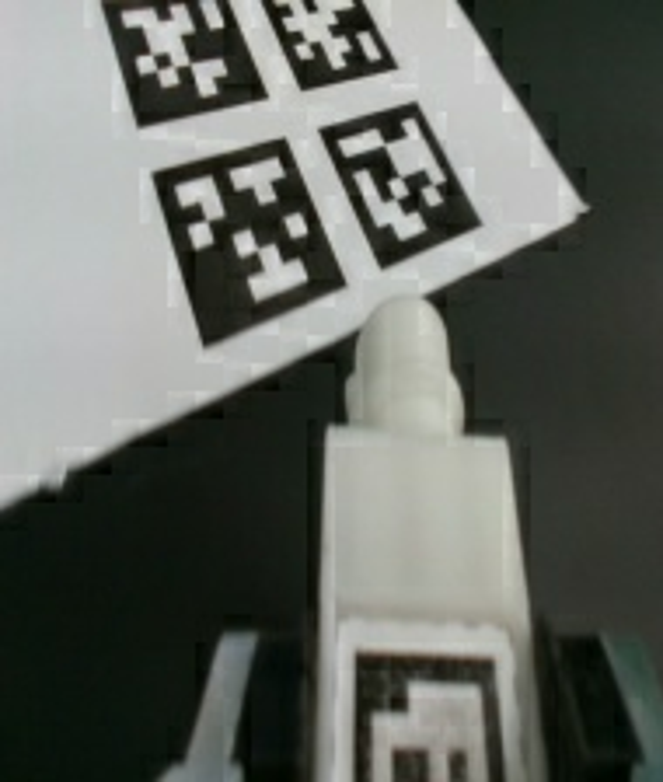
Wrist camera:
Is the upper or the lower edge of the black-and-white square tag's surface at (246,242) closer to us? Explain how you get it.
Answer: Normal (right, down, forward): [0.14, -0.65, -0.75]
Result: Lower.
